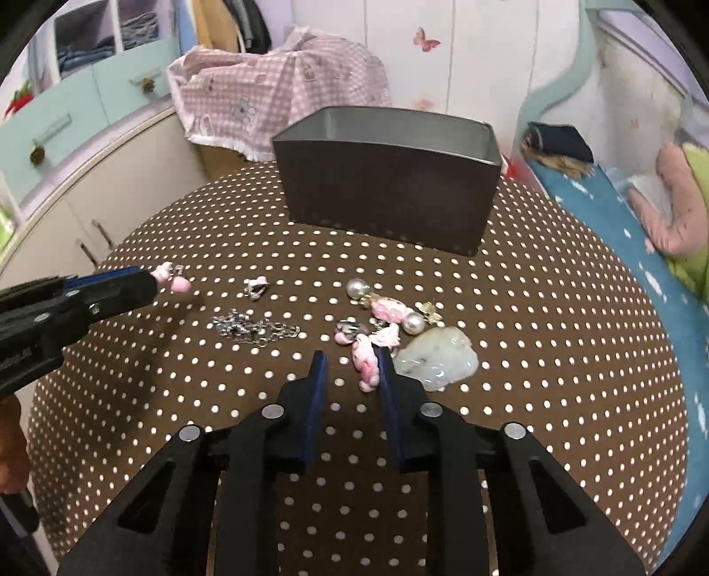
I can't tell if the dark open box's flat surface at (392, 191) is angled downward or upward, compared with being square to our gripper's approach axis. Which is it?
Down.
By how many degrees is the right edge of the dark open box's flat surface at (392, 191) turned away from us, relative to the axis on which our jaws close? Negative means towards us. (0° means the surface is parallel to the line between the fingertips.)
-20
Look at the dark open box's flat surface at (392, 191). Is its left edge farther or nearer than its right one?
Farther.
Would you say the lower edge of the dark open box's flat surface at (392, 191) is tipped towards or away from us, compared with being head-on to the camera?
Away.
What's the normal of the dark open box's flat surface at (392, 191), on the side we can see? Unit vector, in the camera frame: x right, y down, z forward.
(-0.34, 0.74, -0.58)
